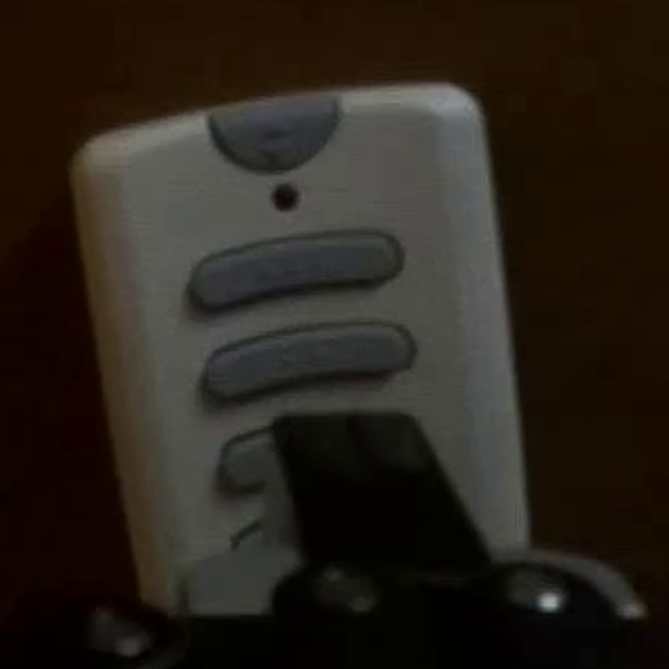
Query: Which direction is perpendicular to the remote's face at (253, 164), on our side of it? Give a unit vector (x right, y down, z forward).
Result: (0.14, 0.06, -0.99)
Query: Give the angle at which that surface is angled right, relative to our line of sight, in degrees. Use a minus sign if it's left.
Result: 5
